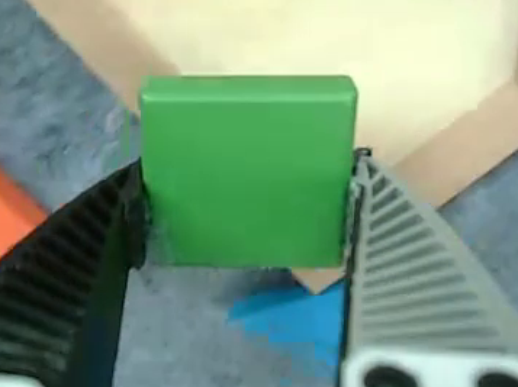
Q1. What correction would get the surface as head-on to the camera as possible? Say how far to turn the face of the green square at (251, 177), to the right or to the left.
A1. turn it to the right by 3 deg

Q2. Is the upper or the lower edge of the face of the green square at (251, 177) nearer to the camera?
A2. the upper edge

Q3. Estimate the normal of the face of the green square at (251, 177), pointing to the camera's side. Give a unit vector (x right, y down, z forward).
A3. [-0.03, 0.47, -0.88]

